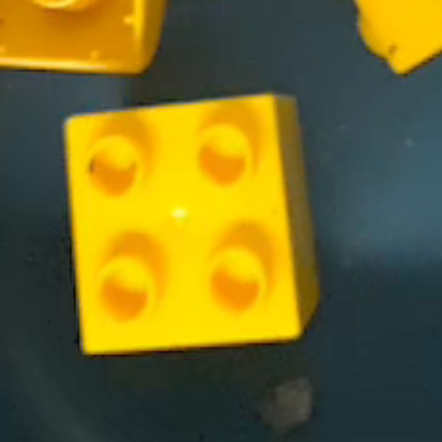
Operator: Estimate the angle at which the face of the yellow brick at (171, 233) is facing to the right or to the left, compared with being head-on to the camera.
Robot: 8° to the left
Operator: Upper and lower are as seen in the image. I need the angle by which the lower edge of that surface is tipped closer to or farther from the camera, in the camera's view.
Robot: 5° farther from the camera
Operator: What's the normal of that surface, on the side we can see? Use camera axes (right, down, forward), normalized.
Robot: [-0.11, 0.09, -0.99]
